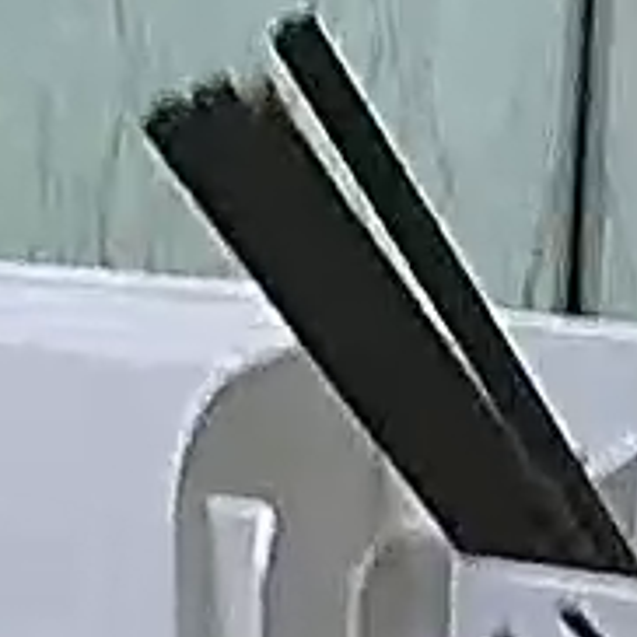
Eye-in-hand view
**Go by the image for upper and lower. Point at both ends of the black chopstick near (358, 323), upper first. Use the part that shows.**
(192, 81) and (525, 566)

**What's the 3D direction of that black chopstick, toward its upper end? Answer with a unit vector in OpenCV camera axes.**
[-0.54, -0.78, -0.31]

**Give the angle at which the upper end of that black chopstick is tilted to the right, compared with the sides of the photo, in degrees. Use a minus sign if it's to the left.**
-34

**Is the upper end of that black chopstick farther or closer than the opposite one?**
Closer

